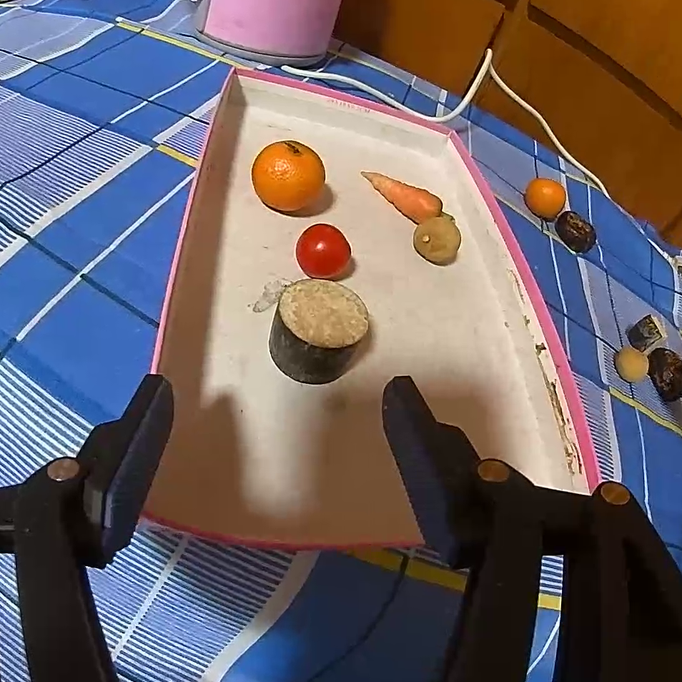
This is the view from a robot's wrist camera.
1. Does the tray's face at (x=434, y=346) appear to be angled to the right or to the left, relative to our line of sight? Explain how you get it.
Normal (right, down, forward): (0.36, -0.53, -0.77)
Result: right
